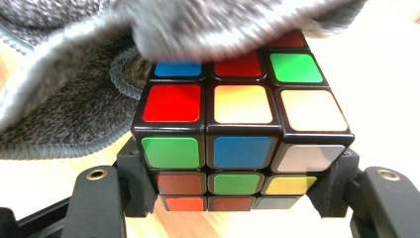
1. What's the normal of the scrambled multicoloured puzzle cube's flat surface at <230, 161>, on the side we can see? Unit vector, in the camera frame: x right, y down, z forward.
x=-0.01, y=0.72, z=-0.69
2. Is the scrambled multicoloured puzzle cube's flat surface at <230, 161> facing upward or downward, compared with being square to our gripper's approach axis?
downward
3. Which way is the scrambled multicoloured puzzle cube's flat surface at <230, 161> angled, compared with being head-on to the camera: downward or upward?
downward
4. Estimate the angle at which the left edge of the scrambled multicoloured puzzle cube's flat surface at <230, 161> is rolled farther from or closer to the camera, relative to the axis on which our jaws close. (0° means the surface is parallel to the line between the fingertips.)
0 degrees
